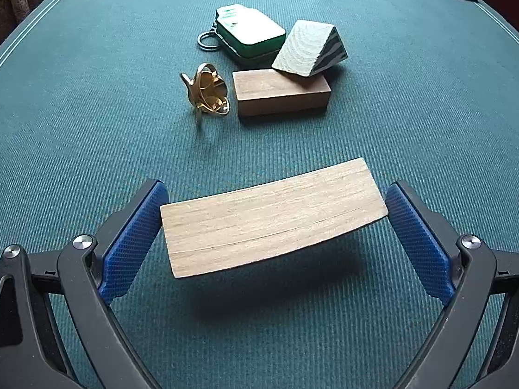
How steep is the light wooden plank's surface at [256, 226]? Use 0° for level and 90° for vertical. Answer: 5°
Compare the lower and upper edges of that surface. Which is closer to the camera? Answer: lower
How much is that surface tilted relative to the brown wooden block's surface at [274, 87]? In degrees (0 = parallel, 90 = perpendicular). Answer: 4°
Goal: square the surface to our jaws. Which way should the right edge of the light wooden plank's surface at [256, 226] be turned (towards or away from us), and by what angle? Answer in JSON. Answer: {"turn": "towards", "degrees": 3}
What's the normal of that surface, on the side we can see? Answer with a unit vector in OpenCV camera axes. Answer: x=0.01, y=-0.37, z=-0.93
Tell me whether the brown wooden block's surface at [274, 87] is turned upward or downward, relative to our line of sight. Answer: up
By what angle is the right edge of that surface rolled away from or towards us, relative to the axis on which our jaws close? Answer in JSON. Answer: {"direction": "away", "degrees": 3}
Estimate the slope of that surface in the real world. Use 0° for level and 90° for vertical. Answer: 1°
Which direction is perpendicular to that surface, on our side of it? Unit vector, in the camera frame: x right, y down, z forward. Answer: x=0.02, y=-0.43, z=-0.90
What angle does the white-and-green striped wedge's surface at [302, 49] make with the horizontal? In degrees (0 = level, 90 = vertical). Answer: 33°
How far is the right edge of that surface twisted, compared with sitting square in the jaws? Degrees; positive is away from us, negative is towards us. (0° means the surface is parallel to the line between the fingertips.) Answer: -25
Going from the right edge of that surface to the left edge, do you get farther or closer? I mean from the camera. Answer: farther
